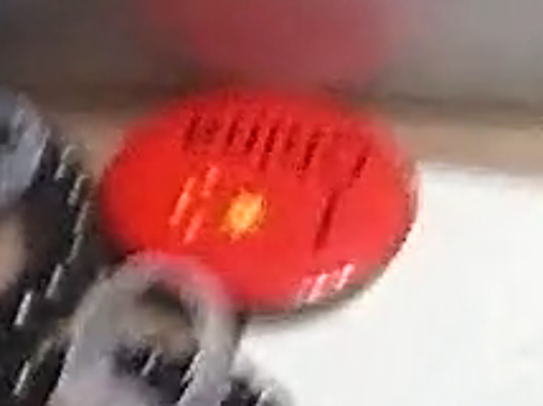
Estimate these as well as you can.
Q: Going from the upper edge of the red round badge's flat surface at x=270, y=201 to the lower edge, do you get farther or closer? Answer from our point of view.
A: Closer.
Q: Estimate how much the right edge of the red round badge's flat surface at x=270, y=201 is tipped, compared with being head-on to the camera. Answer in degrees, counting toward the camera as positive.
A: -5
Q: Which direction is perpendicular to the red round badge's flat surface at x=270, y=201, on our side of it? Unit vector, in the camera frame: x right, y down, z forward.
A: x=0.05, y=-0.74, z=-0.67
